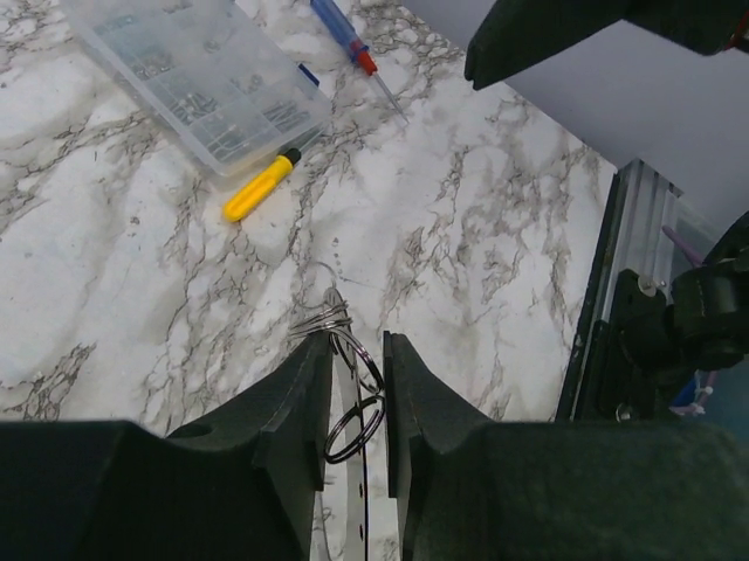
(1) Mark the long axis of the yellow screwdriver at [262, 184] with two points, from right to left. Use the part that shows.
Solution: [298, 149] and [226, 219]
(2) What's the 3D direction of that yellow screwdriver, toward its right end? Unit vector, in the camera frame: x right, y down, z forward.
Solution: (0.49, -0.70, 0.52)
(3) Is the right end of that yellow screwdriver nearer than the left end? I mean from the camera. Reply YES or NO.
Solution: NO
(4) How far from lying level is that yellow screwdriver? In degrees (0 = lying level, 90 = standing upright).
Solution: 0 deg
